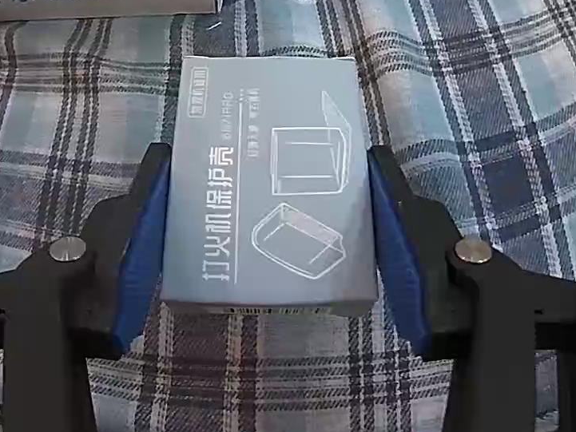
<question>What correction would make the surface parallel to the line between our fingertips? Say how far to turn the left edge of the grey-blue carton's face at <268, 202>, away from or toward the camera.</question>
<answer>0 degrees</answer>
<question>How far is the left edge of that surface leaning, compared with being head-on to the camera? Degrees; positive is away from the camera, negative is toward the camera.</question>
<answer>0</answer>
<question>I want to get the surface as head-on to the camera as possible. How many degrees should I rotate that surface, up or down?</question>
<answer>turn it down by 16 degrees</answer>
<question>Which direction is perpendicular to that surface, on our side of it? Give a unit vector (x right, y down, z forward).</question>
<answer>[0.04, -0.25, -0.97]</answer>
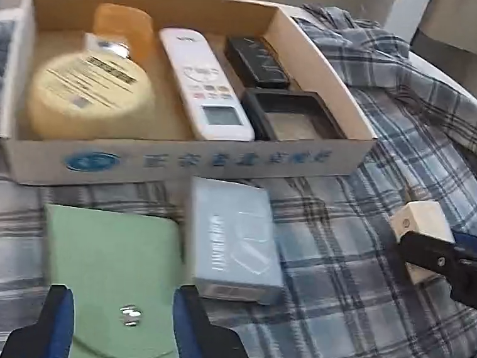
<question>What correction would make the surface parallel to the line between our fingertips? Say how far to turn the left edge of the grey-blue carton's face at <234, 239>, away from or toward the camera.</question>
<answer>turn it away from the camera by 5 degrees</answer>
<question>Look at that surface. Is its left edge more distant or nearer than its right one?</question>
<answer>nearer</answer>
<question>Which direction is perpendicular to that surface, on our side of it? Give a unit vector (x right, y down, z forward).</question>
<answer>[0.33, -0.64, -0.69]</answer>
